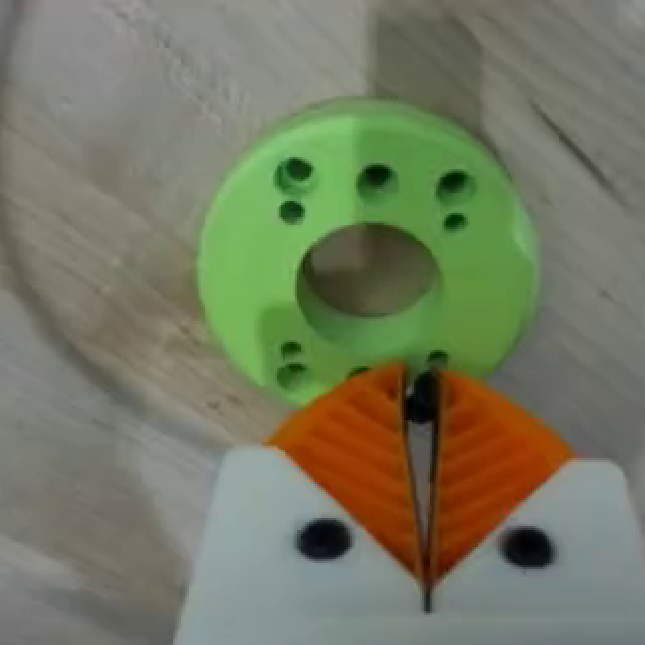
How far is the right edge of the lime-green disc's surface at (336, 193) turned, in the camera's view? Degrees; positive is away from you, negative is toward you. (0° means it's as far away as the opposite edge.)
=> -3
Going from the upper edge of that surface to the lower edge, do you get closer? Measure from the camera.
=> No.
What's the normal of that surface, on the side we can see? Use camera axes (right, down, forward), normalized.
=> x=-0.06, y=0.50, z=-0.86
